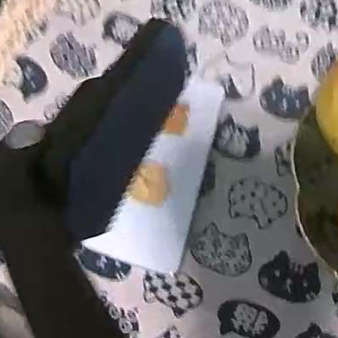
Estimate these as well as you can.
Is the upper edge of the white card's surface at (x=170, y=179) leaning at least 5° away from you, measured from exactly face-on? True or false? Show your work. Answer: Normal (right, down, forward): (-0.13, -0.30, -0.95)
Result: true
